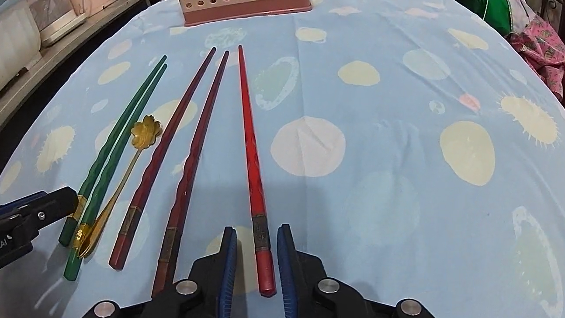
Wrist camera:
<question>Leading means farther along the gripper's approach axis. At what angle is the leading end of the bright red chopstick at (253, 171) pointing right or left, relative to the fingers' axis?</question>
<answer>7° left</answer>
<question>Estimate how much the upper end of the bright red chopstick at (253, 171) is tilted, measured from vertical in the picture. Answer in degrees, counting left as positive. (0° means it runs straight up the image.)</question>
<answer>6</answer>
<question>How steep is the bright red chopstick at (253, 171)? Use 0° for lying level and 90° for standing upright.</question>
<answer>1°</answer>
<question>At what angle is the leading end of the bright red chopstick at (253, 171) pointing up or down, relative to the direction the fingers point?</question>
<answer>35° up</answer>
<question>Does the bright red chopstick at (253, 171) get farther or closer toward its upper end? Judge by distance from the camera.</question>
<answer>Farther</answer>
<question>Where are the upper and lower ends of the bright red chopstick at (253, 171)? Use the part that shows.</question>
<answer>(240, 45) and (268, 297)</answer>
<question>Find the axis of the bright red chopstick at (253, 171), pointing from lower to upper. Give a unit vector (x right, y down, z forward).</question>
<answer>[-0.15, -0.73, 0.66]</answer>
